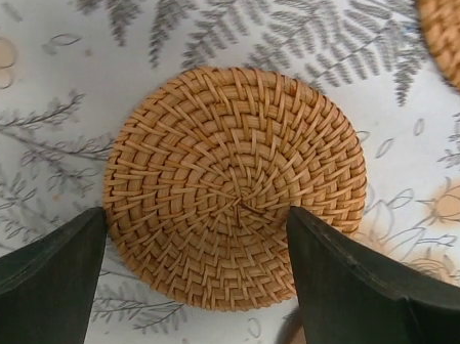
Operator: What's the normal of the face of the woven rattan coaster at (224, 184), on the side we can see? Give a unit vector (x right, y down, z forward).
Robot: [0.14, 0.29, -0.95]
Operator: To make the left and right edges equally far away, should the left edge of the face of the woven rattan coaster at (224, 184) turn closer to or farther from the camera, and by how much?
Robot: turn it 8 degrees farther from the camera
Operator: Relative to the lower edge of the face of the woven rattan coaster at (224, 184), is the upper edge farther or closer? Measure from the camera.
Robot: closer
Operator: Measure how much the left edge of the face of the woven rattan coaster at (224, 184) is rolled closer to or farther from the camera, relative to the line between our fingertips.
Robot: 4 degrees closer
